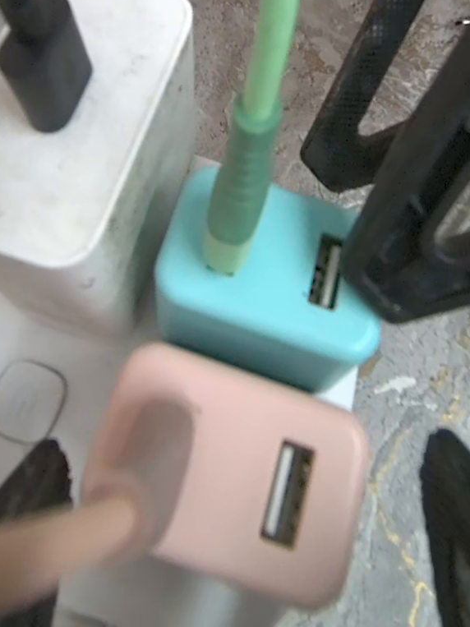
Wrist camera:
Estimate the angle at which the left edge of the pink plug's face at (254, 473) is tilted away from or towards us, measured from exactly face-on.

5 degrees towards us.

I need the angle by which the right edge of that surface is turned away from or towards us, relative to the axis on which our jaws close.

4 degrees away from us.

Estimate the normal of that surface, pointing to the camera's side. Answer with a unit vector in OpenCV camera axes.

[0.06, -0.16, -0.99]

